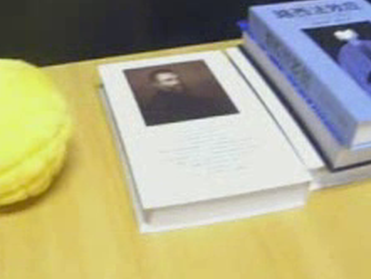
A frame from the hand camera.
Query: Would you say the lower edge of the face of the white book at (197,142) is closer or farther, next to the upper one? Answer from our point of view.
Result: closer
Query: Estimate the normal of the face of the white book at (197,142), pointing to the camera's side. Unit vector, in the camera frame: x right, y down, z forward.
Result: [0.04, -0.79, -0.62]
